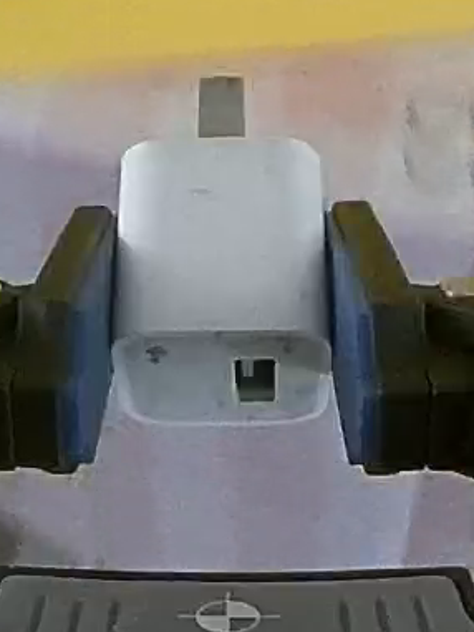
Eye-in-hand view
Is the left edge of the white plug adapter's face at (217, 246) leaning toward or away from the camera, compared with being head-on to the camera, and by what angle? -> Away by 3 degrees
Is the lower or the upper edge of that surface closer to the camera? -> Lower
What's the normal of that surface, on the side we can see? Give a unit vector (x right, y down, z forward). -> (-0.03, -0.51, -0.86)
